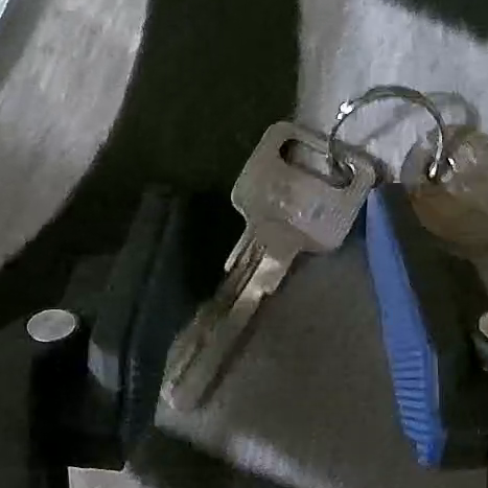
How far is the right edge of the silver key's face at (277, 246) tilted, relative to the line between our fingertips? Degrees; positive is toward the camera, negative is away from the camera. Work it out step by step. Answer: Normal (right, down, forward): (-0.09, -0.08, -0.99)
Line between the fingertips: (1.00, 0.01, -0.05)
Result: 2
